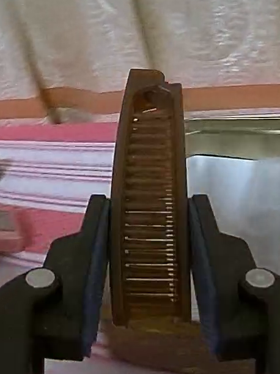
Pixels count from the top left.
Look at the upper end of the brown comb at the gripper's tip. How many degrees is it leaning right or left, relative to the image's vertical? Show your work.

Ends: upper (x=153, y=69); lower (x=147, y=333)
Result: 1° right

